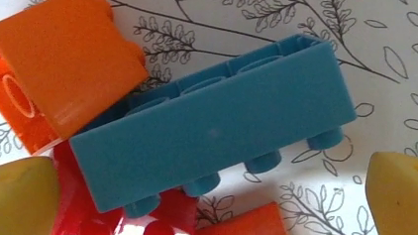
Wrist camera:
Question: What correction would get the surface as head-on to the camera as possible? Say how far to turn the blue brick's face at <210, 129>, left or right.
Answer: Turn it 1° right.

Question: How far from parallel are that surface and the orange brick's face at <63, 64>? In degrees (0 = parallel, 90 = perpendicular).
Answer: 45°.

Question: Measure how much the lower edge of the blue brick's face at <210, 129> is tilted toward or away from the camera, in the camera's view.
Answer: 17° away.

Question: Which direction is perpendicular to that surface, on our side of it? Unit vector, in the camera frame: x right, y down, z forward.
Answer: (-0.02, 0.26, -0.96)

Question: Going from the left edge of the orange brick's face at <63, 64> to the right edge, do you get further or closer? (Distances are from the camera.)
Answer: Further.

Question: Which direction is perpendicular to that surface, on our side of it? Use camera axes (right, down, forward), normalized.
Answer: (0.61, -0.15, -0.78)

